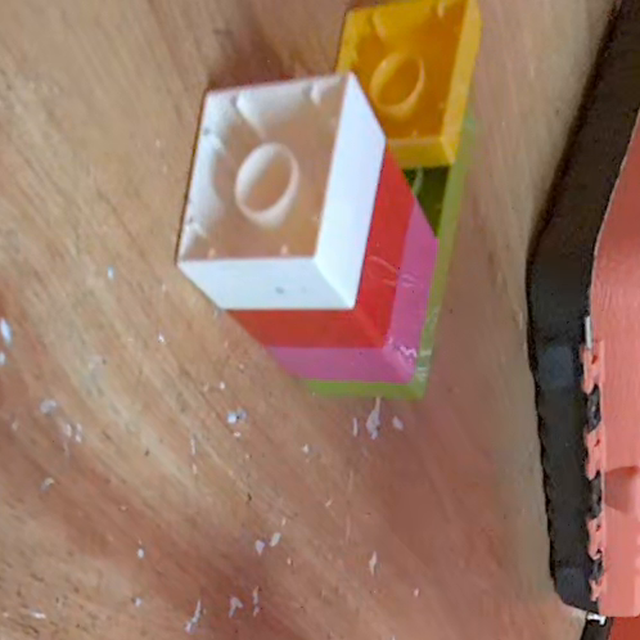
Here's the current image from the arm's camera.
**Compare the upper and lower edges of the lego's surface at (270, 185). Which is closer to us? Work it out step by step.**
Normal (right, down, forward): x=-0.40, y=-0.39, z=-0.83
Result: the lower edge

